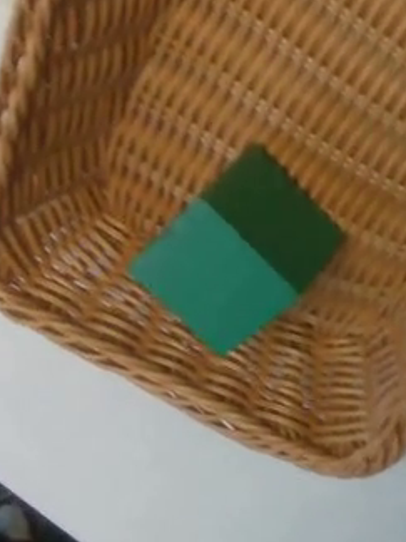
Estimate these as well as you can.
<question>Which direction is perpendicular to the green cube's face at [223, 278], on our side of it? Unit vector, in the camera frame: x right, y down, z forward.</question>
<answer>x=-0.42, y=0.49, z=-0.77</answer>
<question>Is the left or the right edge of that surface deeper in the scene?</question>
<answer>Left</answer>
